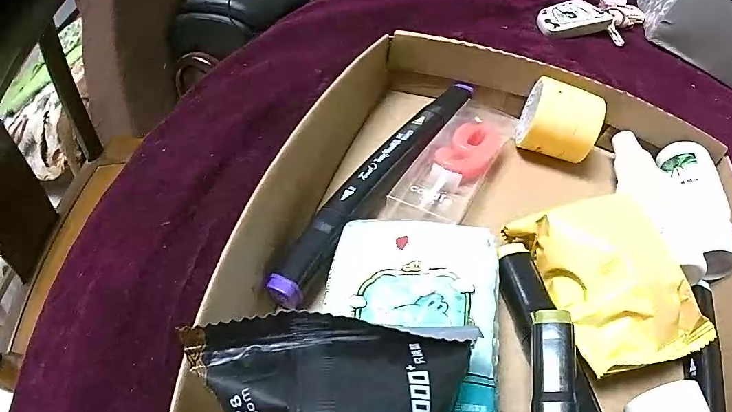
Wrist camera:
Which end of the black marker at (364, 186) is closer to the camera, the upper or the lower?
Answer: Lower.
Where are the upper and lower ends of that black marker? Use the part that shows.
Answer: (469, 84) and (274, 302)
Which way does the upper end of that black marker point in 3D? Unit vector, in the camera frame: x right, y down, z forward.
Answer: x=0.52, y=-0.64, z=0.57
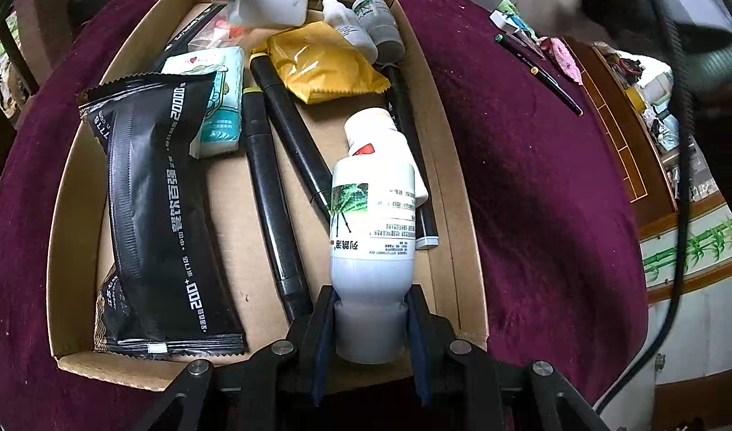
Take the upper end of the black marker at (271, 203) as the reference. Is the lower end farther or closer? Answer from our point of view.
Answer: Closer.
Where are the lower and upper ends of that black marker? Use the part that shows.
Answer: (302, 318) and (251, 86)
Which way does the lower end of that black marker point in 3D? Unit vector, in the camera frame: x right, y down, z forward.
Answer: x=0.30, y=0.93, z=-0.20
